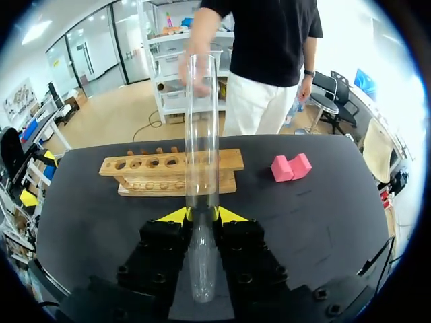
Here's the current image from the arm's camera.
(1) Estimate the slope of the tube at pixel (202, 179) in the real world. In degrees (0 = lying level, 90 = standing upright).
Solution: 31 degrees
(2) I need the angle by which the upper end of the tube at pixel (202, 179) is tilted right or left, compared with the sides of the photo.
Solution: Left by 1 degree
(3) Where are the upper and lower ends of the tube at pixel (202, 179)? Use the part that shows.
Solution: (202, 54) and (204, 302)
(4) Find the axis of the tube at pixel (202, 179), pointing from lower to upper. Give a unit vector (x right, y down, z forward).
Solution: (-0.02, -1.00, 0.09)
